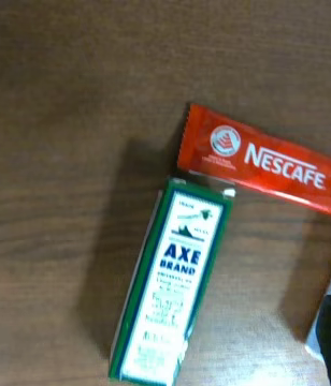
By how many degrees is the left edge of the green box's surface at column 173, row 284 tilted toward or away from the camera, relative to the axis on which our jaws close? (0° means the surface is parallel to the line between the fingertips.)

9° toward the camera

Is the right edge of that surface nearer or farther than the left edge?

farther

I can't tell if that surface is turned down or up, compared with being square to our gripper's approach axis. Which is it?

up

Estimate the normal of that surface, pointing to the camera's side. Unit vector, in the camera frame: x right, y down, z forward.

x=0.21, y=0.00, z=-0.98

